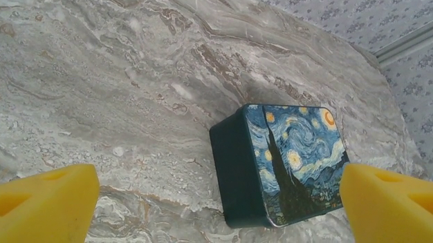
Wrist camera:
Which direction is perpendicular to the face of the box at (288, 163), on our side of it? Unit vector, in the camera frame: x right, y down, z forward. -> [0.55, -0.32, -0.77]
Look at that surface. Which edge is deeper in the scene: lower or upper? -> the upper edge
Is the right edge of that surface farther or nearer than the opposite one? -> farther
